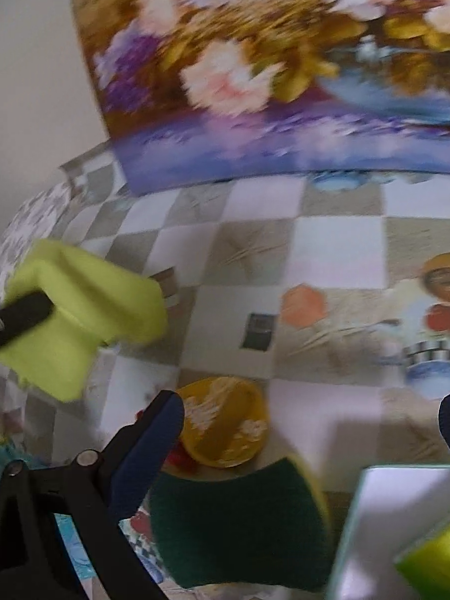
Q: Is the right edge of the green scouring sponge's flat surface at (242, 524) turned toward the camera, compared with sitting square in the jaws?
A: yes
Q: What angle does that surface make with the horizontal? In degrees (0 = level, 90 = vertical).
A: 1 degree
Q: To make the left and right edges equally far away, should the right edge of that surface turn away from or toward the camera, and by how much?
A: turn it 24 degrees away from the camera
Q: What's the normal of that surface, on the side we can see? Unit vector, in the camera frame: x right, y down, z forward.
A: x=-0.42, y=-0.42, z=-0.80
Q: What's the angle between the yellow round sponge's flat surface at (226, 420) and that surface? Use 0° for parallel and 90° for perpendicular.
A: 2 degrees
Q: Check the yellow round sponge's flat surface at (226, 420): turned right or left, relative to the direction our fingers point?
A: left
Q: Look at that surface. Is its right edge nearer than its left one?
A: yes
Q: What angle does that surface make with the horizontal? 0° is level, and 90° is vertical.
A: 2 degrees
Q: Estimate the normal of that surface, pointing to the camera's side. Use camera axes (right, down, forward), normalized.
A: x=-0.38, y=-0.45, z=-0.81
